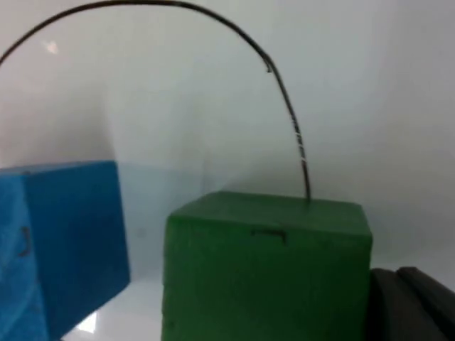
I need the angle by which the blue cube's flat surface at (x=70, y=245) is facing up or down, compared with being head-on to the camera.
up by 4°
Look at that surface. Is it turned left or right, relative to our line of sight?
right
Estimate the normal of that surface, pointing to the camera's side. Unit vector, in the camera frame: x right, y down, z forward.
(0.96, -0.11, -0.27)
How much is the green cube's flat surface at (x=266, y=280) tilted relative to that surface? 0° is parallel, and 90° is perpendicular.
86°
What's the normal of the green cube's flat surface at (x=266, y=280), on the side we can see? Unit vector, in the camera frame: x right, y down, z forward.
(-0.19, 0.01, -0.98)
